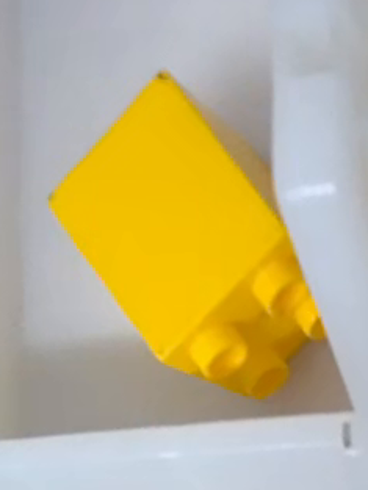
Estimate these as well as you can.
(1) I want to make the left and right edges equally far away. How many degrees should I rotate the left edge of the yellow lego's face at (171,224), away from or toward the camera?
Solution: Turn it 33 deg toward the camera.
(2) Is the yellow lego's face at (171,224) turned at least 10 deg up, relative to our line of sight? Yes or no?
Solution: Yes.
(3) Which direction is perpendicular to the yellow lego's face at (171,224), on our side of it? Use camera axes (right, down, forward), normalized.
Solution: (-0.51, -0.28, -0.81)
